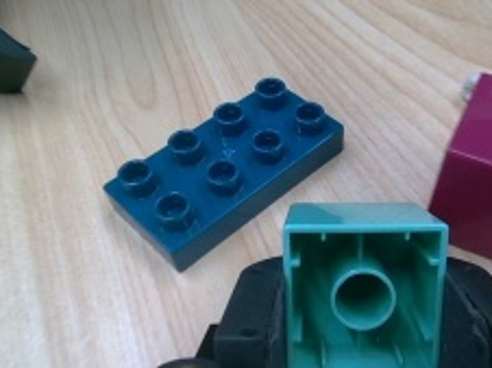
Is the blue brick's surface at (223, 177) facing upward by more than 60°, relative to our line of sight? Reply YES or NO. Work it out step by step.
Normal (right, down, forward): x=-0.13, y=-0.66, z=-0.74
Result: NO
